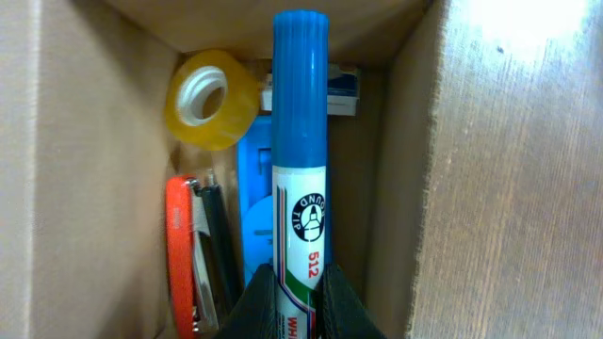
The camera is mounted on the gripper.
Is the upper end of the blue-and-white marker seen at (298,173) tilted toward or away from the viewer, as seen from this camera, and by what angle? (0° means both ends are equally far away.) toward by 6°
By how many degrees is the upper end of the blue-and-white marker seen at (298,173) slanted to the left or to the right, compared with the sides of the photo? 0°
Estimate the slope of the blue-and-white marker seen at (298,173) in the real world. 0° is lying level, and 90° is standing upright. 0°
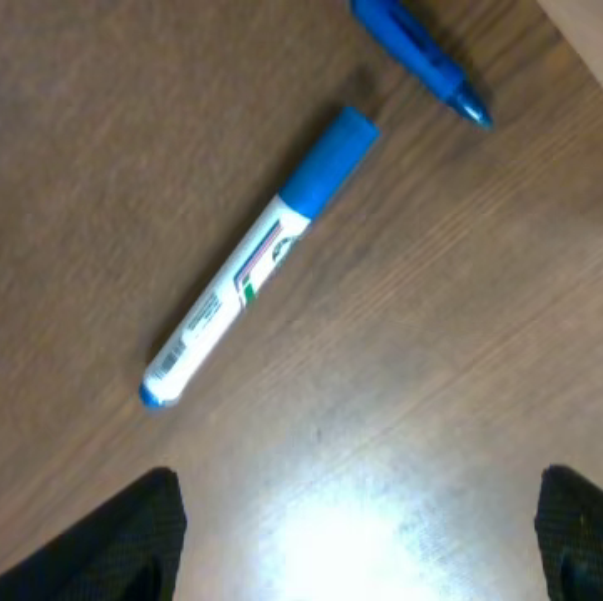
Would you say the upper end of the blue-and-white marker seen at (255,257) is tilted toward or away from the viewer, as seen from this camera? toward
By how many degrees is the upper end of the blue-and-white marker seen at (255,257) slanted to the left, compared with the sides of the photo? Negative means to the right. -37
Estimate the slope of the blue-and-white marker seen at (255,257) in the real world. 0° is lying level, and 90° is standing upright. 2°
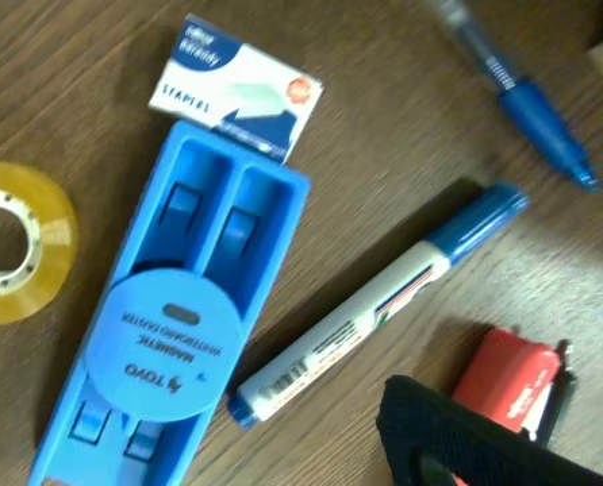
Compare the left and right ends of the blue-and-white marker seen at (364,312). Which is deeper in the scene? right
